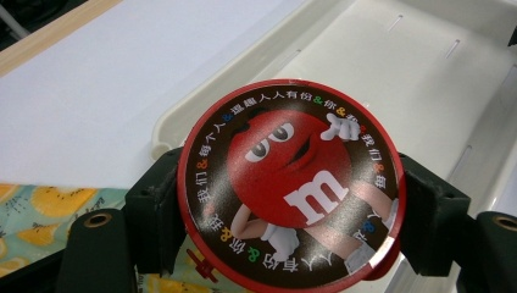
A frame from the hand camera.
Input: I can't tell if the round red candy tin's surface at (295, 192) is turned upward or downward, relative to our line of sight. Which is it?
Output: Up
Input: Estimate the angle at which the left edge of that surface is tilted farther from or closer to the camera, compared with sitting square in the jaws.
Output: Closer by 1 degree
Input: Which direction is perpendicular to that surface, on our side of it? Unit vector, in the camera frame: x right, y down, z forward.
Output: [0.02, -0.41, -0.91]
